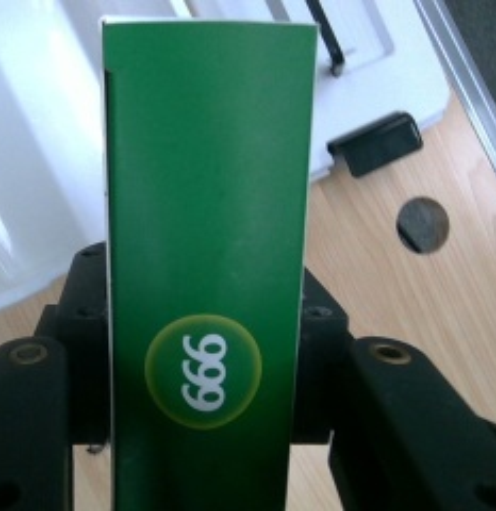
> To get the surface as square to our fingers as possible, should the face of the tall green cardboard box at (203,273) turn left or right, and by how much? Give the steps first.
Normal (right, down, forward): [0.22, 0.22, -0.95]
Fingers: [-0.21, -0.31, 0.93]
Result: 0 degrees
